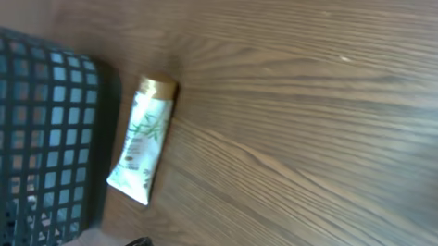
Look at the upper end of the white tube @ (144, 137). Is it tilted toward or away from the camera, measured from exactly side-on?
Toward.
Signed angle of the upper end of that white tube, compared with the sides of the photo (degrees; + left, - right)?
-16
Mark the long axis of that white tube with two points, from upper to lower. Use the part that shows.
(162, 74) and (125, 202)
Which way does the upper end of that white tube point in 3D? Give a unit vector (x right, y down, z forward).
x=0.33, y=-0.87, z=-0.37
